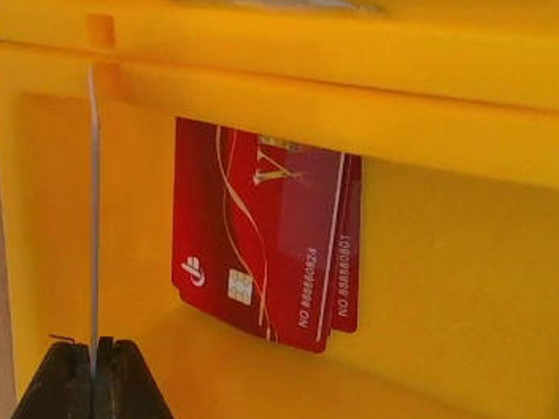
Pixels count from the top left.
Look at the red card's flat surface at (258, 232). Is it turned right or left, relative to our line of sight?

left

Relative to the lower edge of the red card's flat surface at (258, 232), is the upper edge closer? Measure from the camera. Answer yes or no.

yes

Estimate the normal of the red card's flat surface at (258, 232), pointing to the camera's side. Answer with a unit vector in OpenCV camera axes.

[-0.43, 0.36, -0.83]

